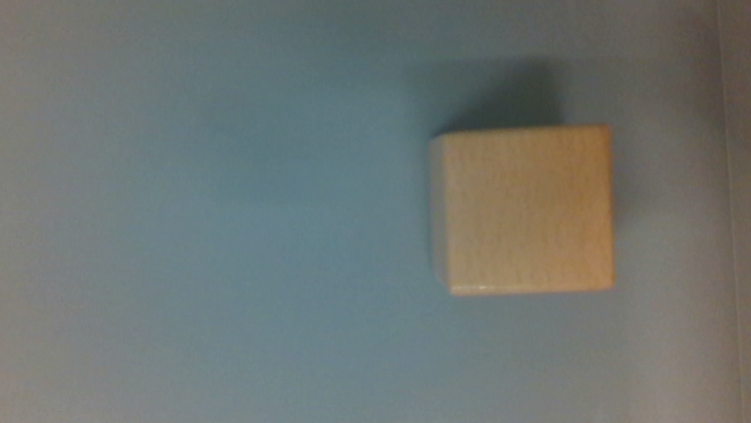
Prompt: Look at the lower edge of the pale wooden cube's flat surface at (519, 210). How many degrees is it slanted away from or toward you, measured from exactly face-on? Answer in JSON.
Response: {"direction": "away", "degrees": 2}

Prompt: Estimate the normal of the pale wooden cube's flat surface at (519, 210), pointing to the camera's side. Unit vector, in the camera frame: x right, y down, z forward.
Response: x=0.04, y=0.04, z=-1.00

